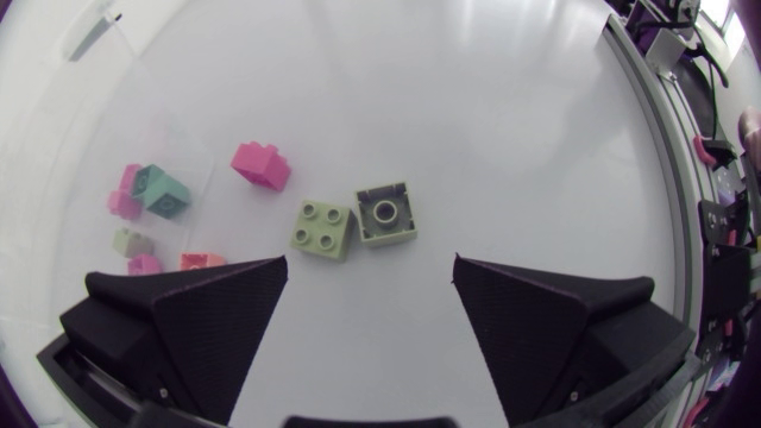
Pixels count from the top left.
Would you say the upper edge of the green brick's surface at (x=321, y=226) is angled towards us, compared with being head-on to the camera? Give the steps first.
Normal (right, down, forward): x=-0.09, y=-0.27, z=-0.96
Result: No.
